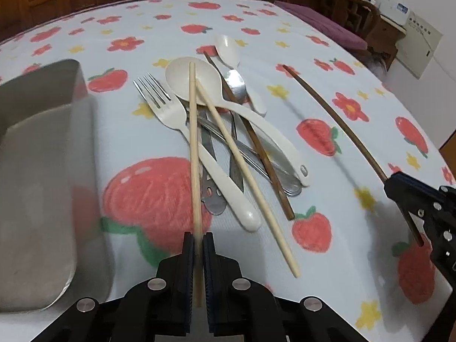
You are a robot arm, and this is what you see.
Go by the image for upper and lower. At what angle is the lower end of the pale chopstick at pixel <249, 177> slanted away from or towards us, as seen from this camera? 24° towards
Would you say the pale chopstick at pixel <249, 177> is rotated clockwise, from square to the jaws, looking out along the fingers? no
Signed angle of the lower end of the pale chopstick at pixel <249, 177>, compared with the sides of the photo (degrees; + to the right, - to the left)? 27
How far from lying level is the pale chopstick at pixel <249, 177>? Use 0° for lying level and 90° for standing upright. 5°
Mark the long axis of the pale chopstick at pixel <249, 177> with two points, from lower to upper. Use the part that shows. <296, 277> and <195, 81>
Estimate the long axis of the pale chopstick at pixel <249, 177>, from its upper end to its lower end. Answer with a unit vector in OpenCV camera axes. x=0.41, y=0.83, z=-0.38
